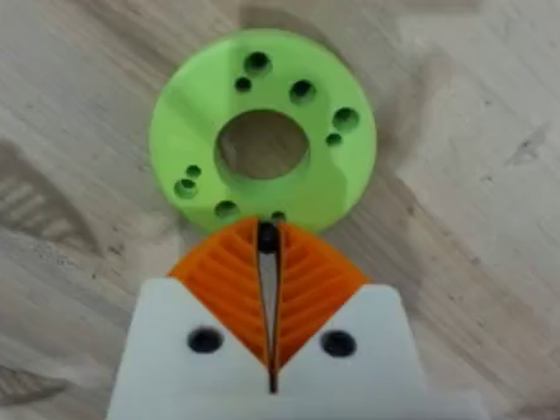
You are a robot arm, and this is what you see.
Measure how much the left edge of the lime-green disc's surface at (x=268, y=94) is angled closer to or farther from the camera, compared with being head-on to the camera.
Closer by 1 degree.

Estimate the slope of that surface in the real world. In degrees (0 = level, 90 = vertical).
0 degrees.

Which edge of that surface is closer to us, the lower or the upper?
Upper.

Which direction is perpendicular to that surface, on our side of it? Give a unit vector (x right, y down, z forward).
x=0.03, y=0.48, z=-0.88

